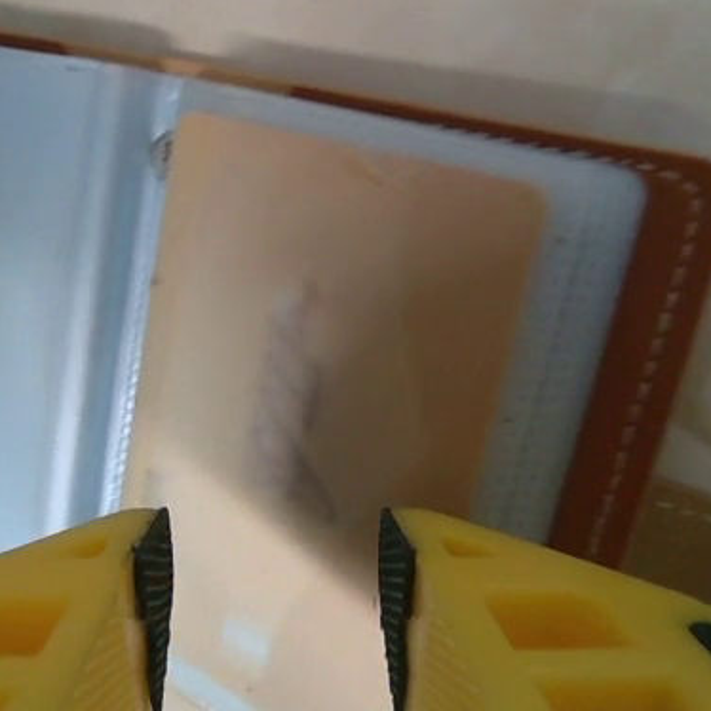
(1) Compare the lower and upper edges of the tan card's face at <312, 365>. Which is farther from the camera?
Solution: the lower edge
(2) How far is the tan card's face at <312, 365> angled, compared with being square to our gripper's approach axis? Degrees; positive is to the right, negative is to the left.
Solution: -29
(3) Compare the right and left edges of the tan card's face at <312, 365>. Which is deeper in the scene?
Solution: the left edge
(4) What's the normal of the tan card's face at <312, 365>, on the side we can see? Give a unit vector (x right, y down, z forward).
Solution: [-0.35, 0.20, -0.91]
